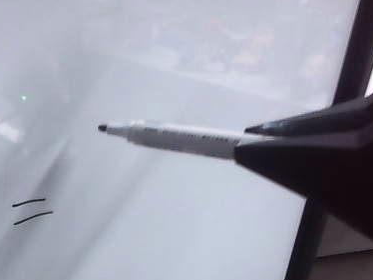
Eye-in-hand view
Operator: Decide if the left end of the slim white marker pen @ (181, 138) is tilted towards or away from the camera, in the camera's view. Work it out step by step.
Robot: Ends: left (98, 129); right (271, 148)
Axis, right to left (right, down, forward): (-0.93, -0.13, 0.34)
Result: Away.
